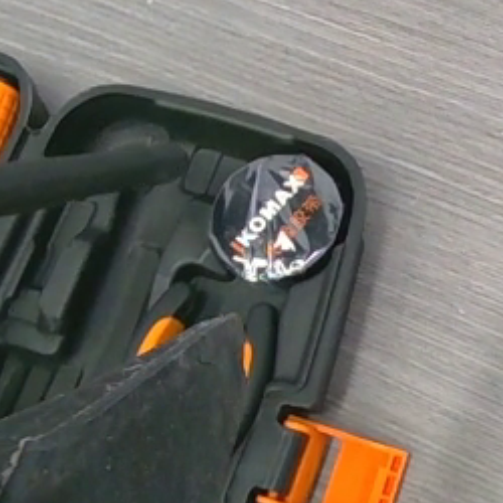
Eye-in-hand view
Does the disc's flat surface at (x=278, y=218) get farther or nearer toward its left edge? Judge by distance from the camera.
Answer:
farther
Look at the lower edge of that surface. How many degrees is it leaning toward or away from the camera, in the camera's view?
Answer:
23° toward
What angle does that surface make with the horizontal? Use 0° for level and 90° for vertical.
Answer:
1°
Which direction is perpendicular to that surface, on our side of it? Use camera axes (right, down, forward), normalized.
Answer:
(-0.31, -0.34, -0.89)
